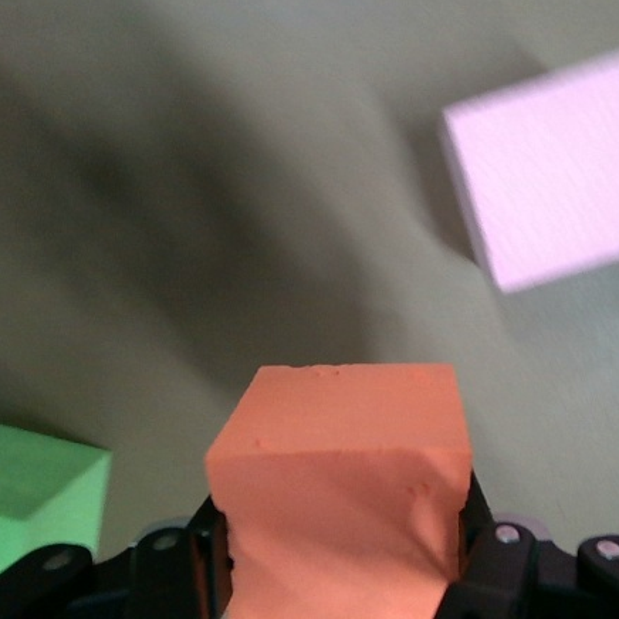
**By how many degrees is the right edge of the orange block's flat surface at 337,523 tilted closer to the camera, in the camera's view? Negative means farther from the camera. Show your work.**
Normal (right, down, forward): [-0.11, 0.27, -0.96]
Result: 3

